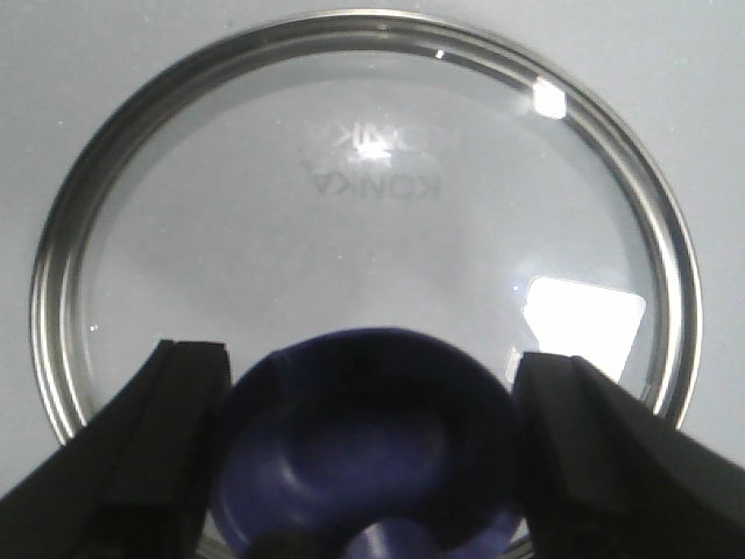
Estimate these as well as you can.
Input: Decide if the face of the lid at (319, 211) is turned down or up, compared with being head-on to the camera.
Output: Down
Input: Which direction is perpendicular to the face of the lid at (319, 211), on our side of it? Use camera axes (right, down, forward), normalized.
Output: x=-0.02, y=0.29, z=-0.96
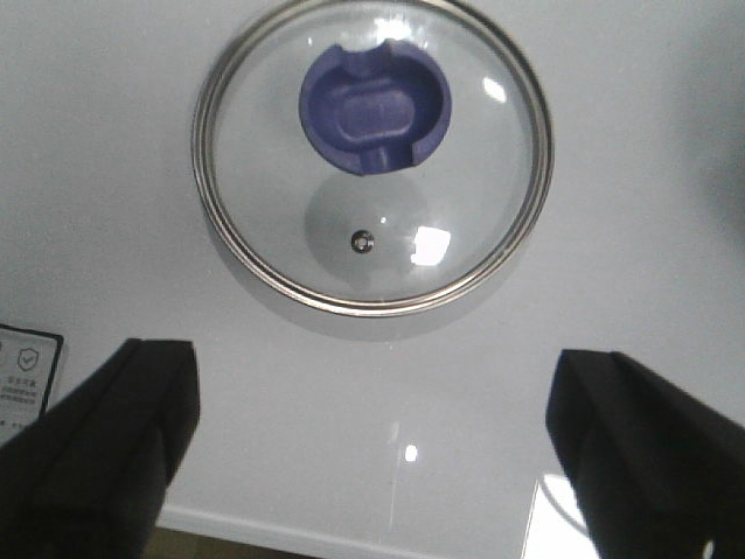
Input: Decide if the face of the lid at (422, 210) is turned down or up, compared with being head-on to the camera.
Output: Up
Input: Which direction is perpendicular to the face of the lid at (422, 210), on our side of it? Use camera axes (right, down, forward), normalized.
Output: x=-0.02, y=-0.08, z=-1.00
